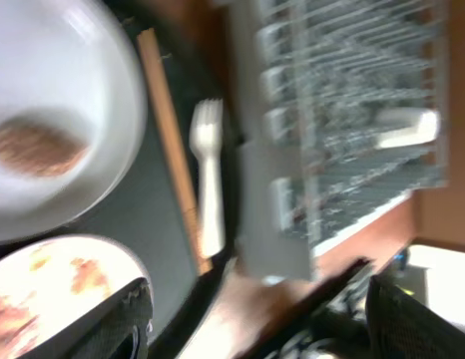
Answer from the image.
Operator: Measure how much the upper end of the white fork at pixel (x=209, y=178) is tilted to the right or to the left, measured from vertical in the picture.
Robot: 3° to the left.
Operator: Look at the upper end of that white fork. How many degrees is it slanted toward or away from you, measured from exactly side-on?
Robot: 4° toward me.
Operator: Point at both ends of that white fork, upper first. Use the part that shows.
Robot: (x=204, y=100) and (x=213, y=257)
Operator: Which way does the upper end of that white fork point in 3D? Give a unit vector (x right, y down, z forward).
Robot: x=-0.05, y=-1.00, z=-0.08
